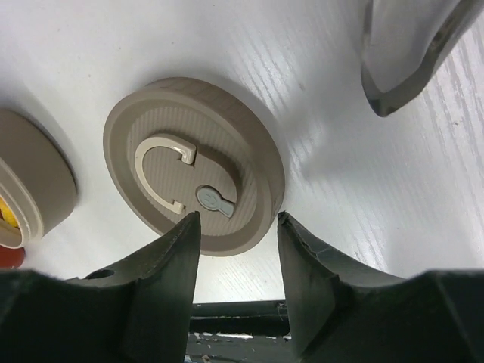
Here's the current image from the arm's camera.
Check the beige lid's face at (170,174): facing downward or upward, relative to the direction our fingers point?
Up
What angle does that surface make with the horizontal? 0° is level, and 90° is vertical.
3°
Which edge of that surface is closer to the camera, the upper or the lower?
Upper
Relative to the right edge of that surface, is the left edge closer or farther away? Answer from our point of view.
Farther away
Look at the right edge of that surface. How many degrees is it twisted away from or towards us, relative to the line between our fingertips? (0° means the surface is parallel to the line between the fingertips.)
26° towards
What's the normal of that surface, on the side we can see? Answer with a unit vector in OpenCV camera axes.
[-0.43, 0.52, -0.73]
